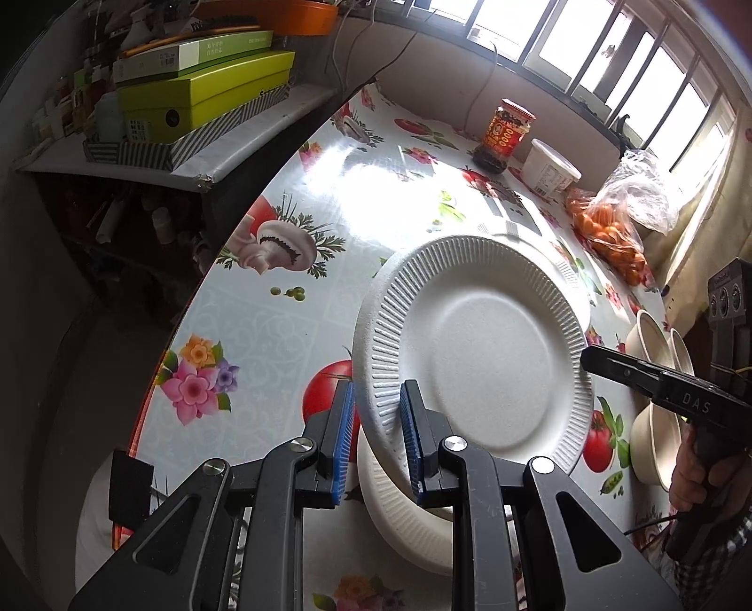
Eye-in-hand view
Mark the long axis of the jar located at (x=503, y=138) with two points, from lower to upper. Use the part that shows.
(x=484, y=169) and (x=521, y=106)
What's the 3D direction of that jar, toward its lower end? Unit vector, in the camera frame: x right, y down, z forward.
(-0.27, 0.54, 0.79)
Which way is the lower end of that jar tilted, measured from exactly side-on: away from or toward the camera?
away from the camera
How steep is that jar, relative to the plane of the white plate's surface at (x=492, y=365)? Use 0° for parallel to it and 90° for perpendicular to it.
80°
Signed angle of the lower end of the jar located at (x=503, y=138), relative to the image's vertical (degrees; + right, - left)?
-30
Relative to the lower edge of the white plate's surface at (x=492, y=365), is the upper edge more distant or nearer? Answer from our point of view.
more distant
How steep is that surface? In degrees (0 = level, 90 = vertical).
9°
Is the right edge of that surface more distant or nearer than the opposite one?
more distant
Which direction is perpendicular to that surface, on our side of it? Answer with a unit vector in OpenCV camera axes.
(0.27, -0.40, -0.88)
